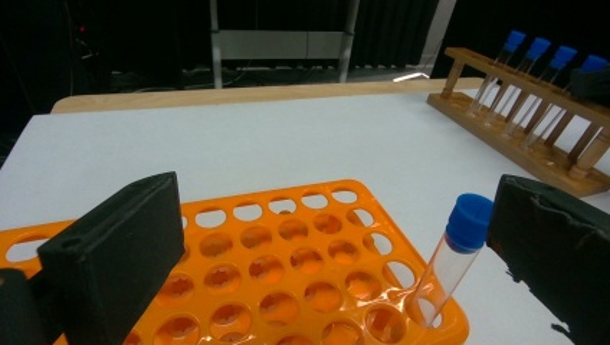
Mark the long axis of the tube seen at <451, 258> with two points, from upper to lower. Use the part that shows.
<484, 196> and <417, 320>

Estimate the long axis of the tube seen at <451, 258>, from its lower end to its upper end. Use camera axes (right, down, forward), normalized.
x=0.07, y=-0.81, z=-0.59

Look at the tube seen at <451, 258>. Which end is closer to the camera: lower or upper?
Upper

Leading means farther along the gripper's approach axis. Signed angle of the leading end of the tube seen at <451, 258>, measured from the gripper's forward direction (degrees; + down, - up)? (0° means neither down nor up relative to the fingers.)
71

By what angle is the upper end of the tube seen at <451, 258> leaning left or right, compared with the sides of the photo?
Right by 28 degrees

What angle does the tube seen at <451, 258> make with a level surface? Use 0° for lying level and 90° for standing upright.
88 degrees

